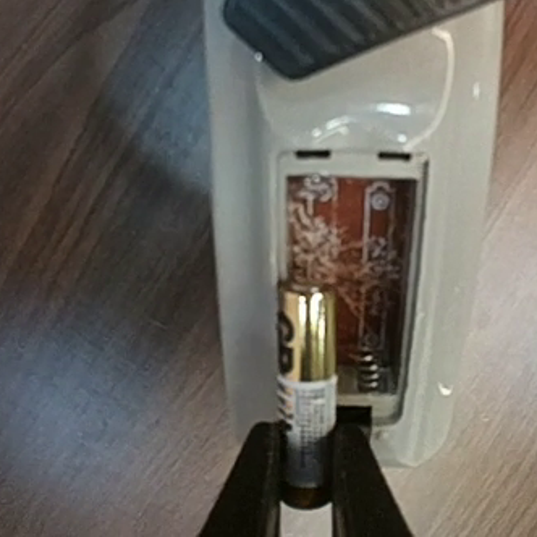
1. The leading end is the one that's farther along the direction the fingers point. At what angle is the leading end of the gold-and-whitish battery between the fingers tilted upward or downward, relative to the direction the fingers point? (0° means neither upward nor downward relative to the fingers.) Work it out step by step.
Ends: upper (306, 284); lower (307, 507)
Axis, lower to upper (right, down, forward): x=-0.01, y=-0.98, z=-0.19
Fingers: x=0.06, y=-0.58, z=0.82
Result: Up by 66 degrees
